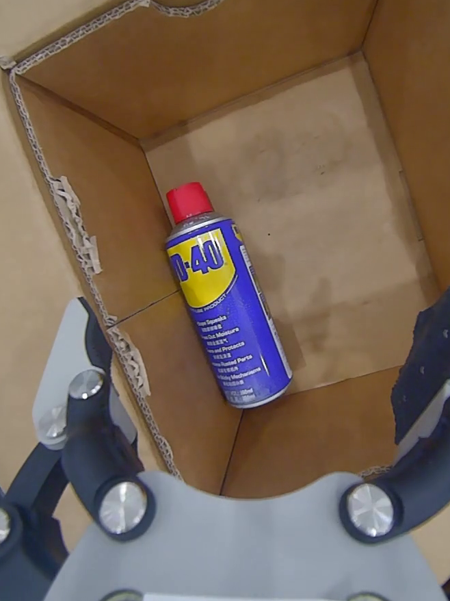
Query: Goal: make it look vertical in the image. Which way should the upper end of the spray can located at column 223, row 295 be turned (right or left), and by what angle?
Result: turn it right by 21°
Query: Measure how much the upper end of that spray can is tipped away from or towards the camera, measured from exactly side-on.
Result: towards by 5°
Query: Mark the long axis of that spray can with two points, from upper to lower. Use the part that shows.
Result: column 181, row 185 and column 265, row 404
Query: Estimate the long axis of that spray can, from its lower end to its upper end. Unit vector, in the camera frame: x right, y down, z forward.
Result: x=-0.35, y=-0.93, z=-0.09
